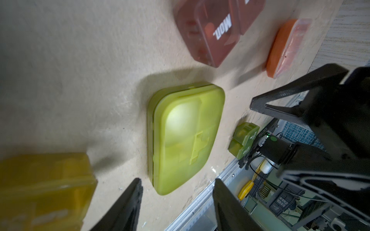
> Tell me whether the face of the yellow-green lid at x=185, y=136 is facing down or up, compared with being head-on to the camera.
down
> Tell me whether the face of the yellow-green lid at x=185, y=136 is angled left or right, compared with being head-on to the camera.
right
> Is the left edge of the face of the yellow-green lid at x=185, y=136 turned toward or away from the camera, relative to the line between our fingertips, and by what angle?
37° toward
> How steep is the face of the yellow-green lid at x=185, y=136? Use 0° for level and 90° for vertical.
1°
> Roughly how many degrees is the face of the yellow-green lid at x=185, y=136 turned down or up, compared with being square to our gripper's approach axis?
6° down
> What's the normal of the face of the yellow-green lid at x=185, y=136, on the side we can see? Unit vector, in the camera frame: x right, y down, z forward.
x=0.63, y=0.45, z=-0.63
